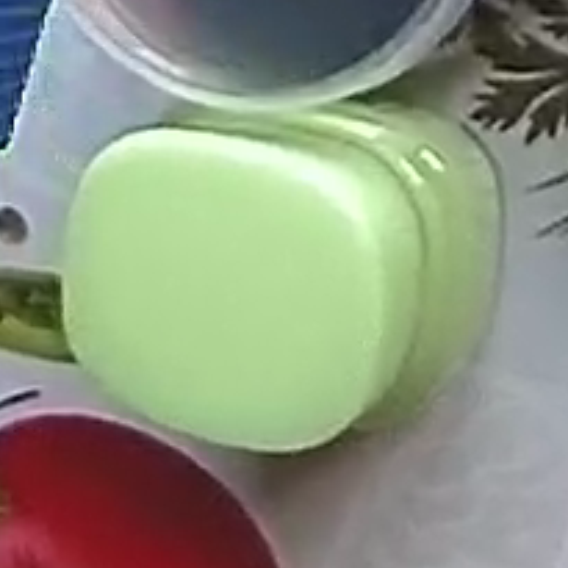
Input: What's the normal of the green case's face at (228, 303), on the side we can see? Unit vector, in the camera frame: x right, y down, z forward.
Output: (-0.37, 0.22, -0.90)
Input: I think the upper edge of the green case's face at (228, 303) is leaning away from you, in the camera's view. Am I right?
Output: no
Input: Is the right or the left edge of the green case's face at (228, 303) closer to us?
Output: right
